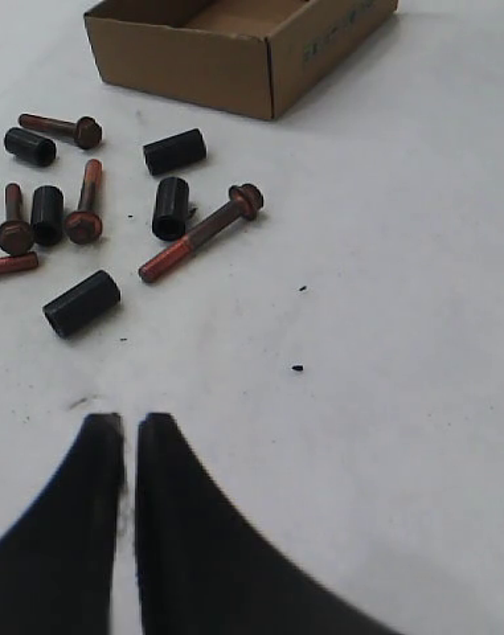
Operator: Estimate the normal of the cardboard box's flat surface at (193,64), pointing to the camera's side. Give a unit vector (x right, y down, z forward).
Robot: [-0.55, 0.66, -0.51]
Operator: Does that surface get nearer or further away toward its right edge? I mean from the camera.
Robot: nearer
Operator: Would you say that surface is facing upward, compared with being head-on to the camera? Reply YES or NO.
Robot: NO
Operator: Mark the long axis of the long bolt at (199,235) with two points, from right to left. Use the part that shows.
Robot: (258,189) and (142,279)
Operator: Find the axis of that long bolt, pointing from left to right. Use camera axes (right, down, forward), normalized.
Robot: [0.71, -0.61, 0.37]
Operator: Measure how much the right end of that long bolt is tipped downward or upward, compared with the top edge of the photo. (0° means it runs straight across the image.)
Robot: 38° up
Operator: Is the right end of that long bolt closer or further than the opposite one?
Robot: further
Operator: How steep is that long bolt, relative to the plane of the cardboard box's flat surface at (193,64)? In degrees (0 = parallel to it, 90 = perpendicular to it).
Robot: 77°
